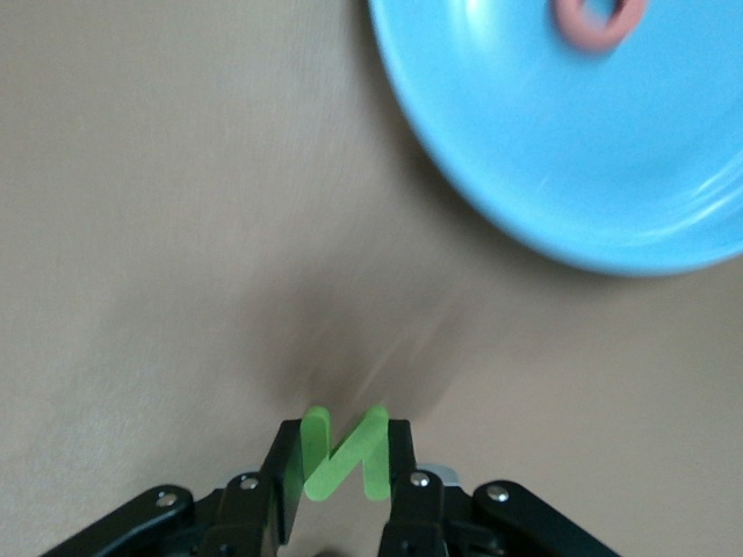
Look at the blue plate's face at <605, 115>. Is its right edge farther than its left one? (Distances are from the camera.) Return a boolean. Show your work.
Normal (right, down, forward): [0.13, 0.10, -0.99]
Result: true
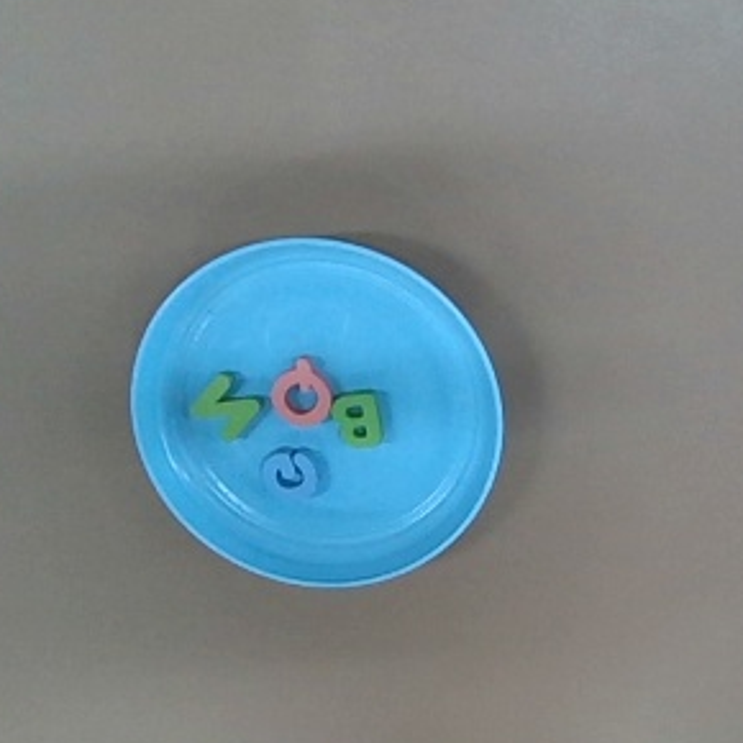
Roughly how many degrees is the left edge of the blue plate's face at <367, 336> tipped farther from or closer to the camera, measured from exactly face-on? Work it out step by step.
Normal (right, down, forward): [-0.17, 0.29, -0.94]
Result: 10 degrees farther
